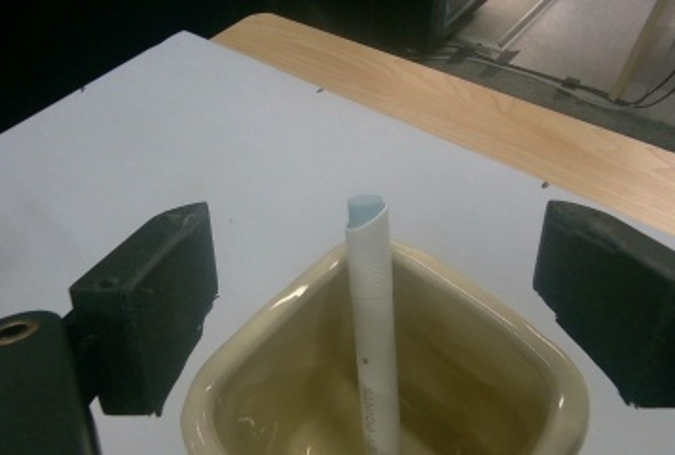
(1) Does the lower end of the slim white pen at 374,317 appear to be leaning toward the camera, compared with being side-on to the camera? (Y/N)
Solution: N
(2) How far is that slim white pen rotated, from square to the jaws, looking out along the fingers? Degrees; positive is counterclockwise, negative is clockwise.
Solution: 5
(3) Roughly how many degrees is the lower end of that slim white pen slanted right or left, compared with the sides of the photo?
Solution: 4° right
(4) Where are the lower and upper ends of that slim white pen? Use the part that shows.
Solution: 383,454 and 365,195
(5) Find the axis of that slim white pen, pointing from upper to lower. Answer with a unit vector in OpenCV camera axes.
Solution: (0.09, 0.96, 0.27)
